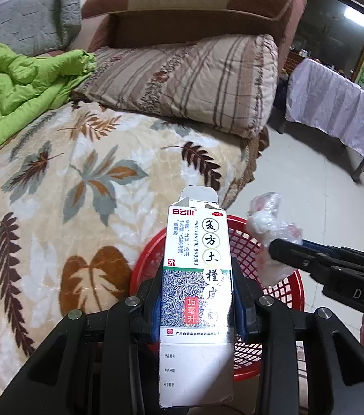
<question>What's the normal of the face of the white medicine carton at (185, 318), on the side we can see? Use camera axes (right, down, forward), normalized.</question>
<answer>(0.10, -0.58, -0.81)</answer>
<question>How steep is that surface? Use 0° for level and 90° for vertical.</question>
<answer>4 degrees</answer>
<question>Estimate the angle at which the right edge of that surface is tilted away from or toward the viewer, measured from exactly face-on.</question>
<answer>away from the viewer by 6 degrees</answer>
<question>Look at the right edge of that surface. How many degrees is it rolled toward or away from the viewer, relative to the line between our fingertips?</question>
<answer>away from the viewer by 9 degrees</answer>
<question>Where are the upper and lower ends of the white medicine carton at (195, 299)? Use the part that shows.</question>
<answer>(199, 186) and (193, 409)</answer>
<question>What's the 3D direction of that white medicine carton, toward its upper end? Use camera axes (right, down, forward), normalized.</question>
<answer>(0.07, -0.80, 0.59)</answer>
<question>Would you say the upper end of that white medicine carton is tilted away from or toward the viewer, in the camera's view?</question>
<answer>away from the viewer</answer>
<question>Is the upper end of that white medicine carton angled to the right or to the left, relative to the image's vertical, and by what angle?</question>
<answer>to the right by 2 degrees</answer>
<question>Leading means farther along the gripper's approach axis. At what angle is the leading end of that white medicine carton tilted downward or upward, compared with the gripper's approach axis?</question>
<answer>upward by 40 degrees</answer>
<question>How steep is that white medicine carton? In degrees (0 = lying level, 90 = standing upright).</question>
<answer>4 degrees</answer>
